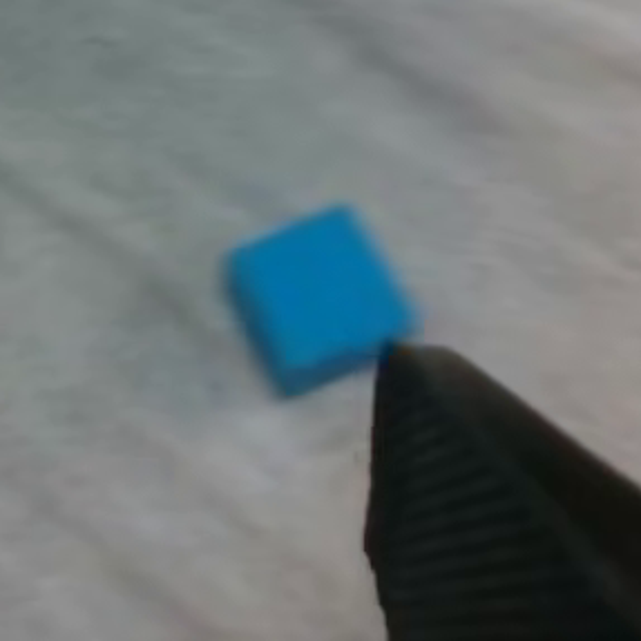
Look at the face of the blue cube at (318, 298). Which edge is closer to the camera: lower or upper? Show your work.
Normal (right, down, forward): x=0.12, y=-0.27, z=-0.96
Result: The lower edge
